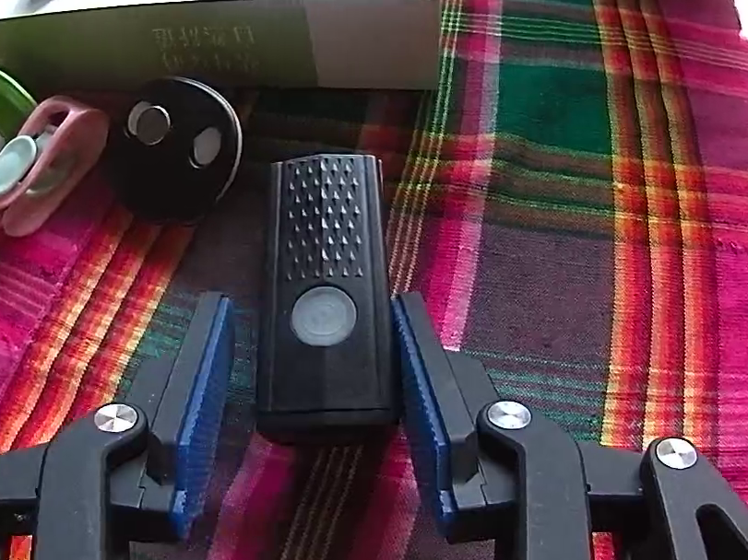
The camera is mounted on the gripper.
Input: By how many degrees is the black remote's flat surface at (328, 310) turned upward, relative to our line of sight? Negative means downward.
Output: 25
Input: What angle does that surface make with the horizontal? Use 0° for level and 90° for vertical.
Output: 2°
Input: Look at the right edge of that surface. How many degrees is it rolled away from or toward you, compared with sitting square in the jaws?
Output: toward me by 6°
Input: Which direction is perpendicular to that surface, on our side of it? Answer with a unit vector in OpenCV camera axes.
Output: x=0.00, y=-0.47, z=-0.89
